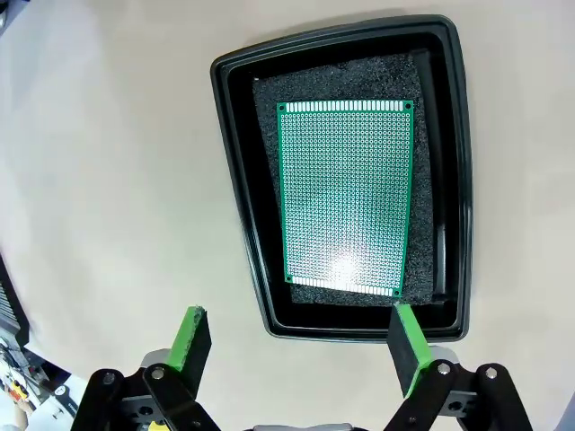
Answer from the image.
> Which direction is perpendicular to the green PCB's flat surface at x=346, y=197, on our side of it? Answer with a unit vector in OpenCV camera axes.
(-0.33, 0.29, -0.90)
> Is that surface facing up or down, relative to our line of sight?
down
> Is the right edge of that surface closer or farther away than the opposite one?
closer
